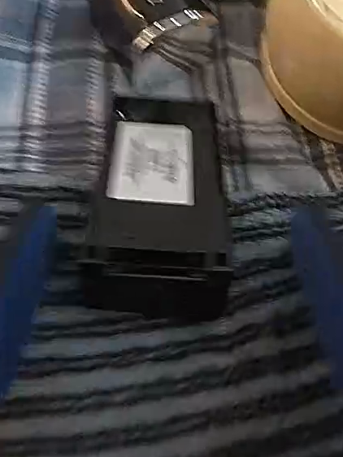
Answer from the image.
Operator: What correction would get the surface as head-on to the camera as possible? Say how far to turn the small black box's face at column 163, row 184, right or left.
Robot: 0°
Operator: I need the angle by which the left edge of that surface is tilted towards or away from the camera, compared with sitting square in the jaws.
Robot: 0°
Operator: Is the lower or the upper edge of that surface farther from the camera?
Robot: The upper edge
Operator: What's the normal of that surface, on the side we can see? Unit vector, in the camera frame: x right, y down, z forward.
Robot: [0.01, -0.62, -0.78]
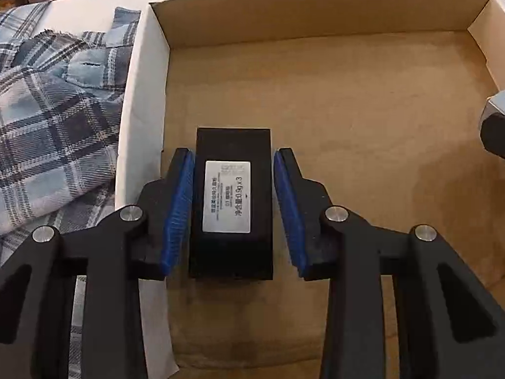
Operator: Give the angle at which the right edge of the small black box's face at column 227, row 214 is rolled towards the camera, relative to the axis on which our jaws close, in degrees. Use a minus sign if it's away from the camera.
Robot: 2
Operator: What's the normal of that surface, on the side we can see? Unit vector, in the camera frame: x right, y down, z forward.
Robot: [0.04, -0.21, -0.98]
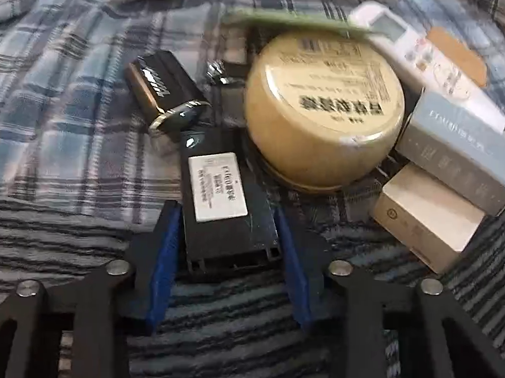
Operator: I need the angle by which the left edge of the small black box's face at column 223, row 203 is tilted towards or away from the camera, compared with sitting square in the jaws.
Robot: 3° away from the camera
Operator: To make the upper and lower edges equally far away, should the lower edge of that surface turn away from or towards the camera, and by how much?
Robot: Turn it 27° away from the camera
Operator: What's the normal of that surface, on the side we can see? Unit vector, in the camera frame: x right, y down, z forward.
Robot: [0.03, -0.49, -0.87]
